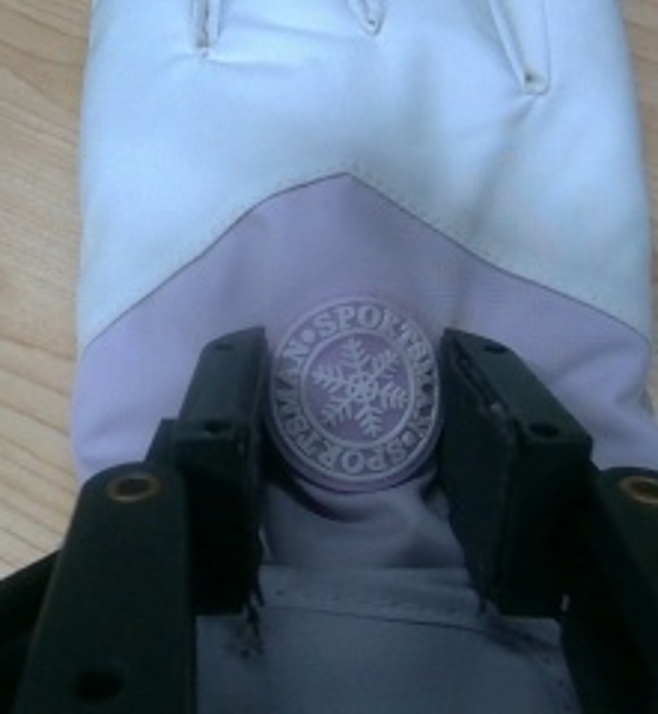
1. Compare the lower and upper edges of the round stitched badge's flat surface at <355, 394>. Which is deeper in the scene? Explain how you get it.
Normal (right, down, forward): x=0.06, y=-0.24, z=-0.97
Result: upper
